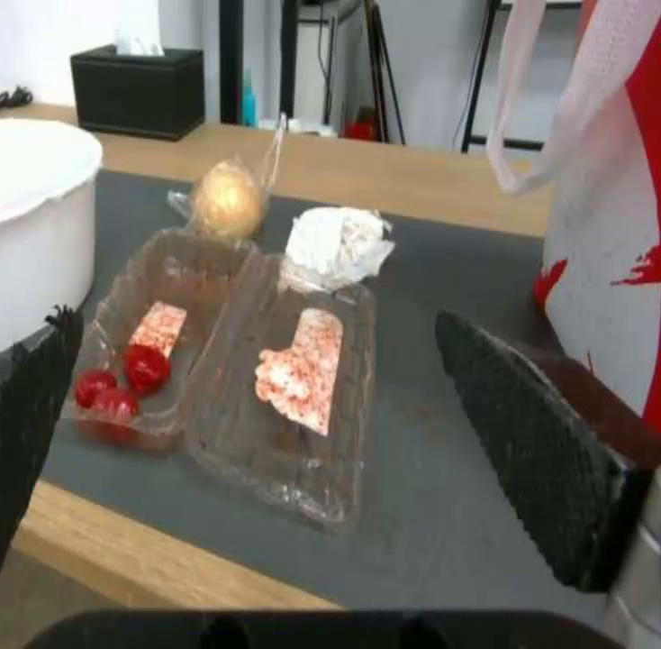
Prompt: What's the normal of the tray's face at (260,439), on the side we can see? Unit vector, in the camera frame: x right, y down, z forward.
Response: x=0.12, y=-0.83, z=-0.55

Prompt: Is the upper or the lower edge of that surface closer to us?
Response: Lower.

